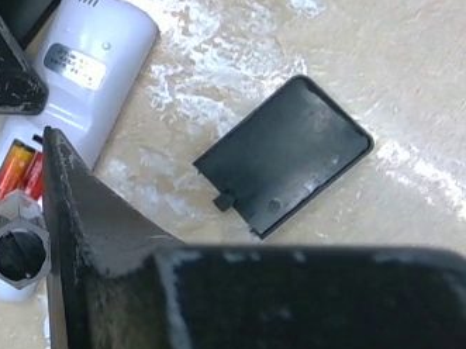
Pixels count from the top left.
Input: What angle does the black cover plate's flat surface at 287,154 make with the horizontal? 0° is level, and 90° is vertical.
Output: 2 degrees
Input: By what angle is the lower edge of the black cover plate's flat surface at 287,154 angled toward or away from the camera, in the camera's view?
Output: away by 1 degree
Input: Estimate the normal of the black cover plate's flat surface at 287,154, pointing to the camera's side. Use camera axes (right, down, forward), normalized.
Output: (-0.04, 0.06, -1.00)
